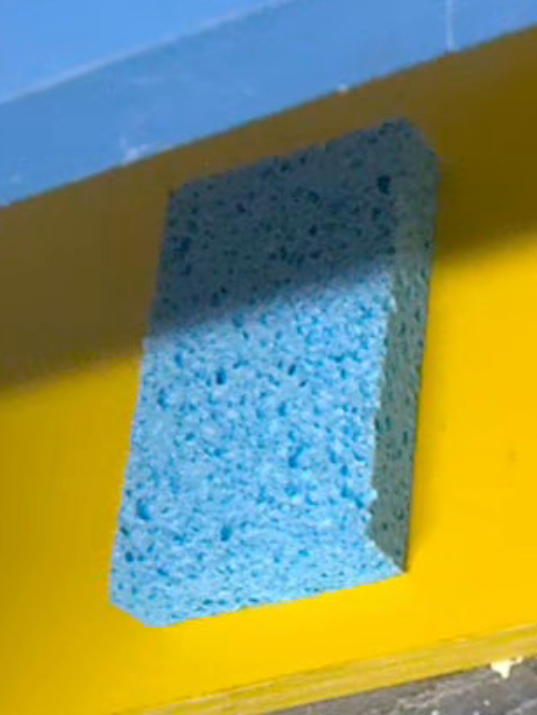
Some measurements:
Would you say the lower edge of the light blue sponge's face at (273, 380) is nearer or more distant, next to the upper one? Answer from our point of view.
Nearer.
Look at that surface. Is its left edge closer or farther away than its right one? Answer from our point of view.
Farther away.
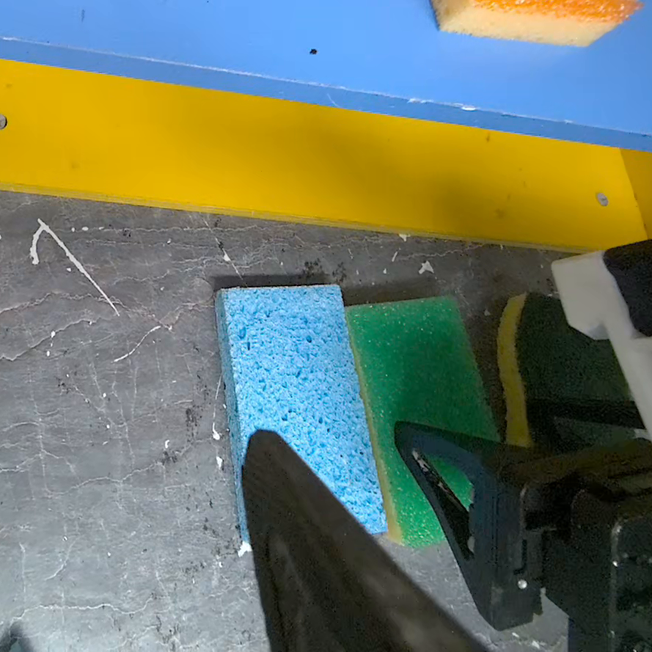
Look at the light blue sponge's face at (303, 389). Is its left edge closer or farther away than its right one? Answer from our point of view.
Closer.
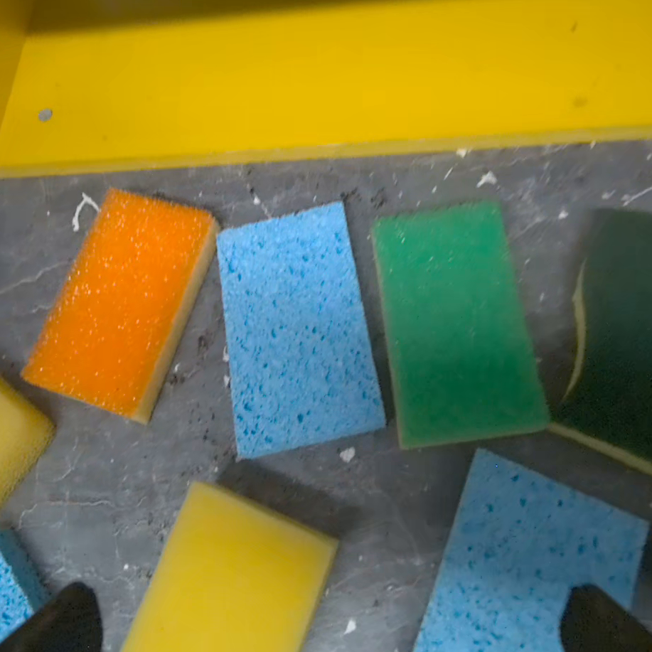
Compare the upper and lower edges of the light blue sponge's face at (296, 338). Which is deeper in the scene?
Upper.
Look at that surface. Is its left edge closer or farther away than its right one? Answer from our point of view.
Farther away.
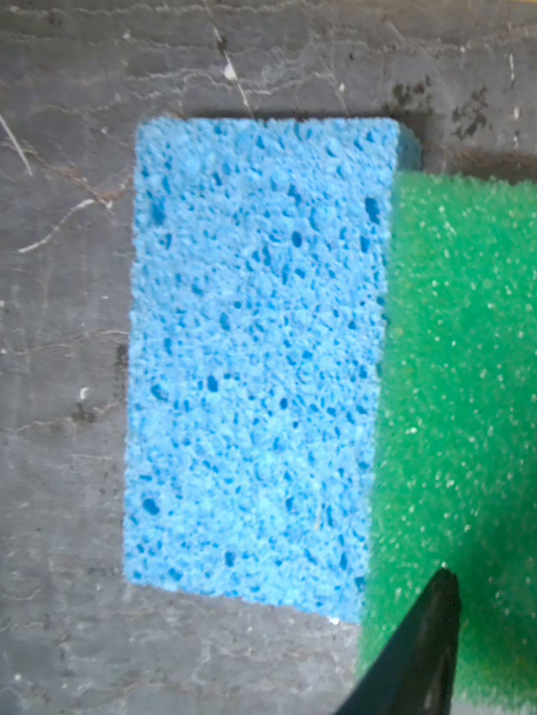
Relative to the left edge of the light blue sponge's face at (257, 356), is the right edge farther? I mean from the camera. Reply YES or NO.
NO
